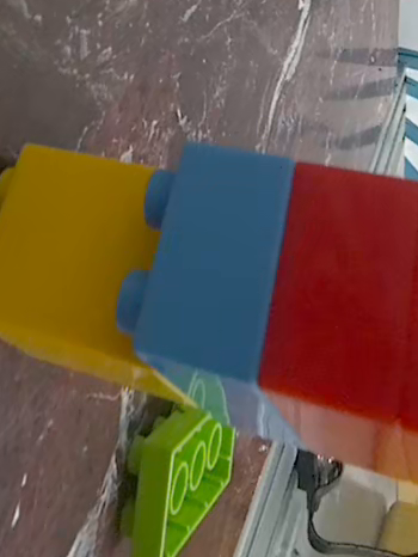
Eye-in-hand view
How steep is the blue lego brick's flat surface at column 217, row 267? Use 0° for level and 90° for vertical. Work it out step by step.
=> Normal (right, down, forward): (-0.22, -0.22, -0.95)
Up: (0.93, 0.20, -0.30)
Result: 88 degrees
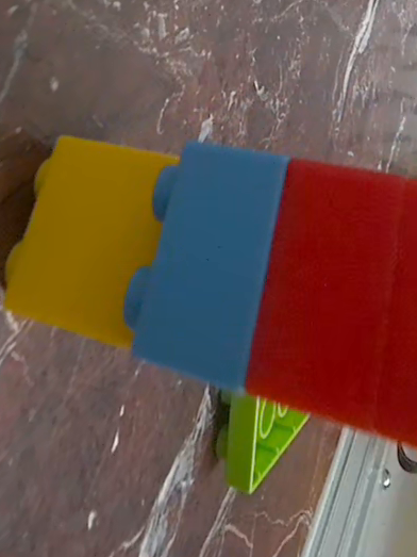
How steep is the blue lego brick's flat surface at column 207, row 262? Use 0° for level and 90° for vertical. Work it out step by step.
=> Normal (right, down, forward): (-0.44, -0.13, -0.89)
Up: (0.88, 0.21, -0.42)
Result: 88 degrees
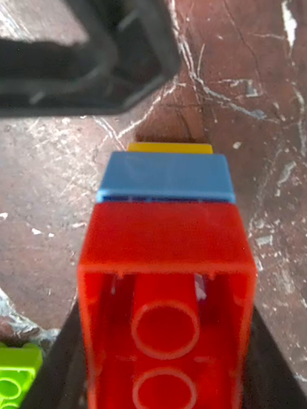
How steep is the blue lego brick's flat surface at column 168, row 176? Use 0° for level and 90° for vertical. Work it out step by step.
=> Normal (right, down, forward): (-0.01, -0.84, -0.54)
Up: (-0.06, 0.57, -0.82)
Result: 88 degrees
